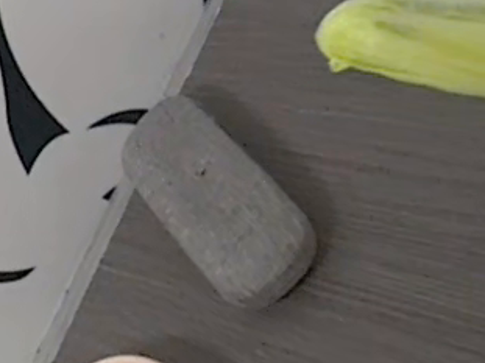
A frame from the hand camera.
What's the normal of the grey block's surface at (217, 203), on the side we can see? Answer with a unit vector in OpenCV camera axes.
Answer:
(-0.44, -0.44, -0.78)
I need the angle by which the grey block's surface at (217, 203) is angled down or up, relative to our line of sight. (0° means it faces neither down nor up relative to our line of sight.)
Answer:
29° up.
